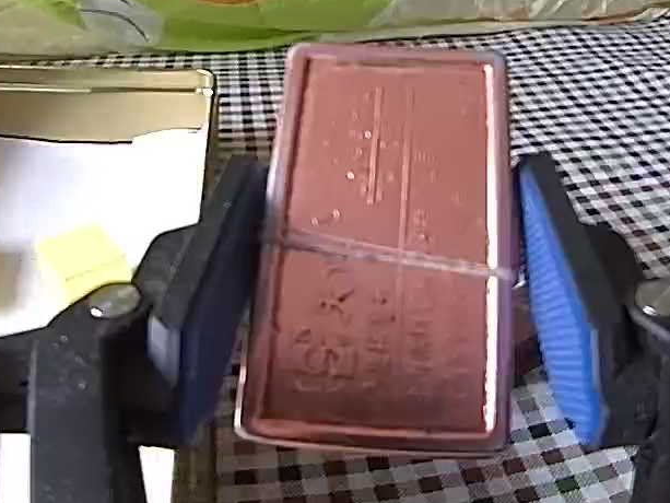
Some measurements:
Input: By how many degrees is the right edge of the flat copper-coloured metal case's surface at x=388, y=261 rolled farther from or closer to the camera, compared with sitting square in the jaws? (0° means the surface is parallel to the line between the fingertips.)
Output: 0 degrees.
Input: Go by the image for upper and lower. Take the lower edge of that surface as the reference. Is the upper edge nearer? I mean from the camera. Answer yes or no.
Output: No.
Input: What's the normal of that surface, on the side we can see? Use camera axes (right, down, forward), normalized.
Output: (-0.05, -0.23, -0.97)
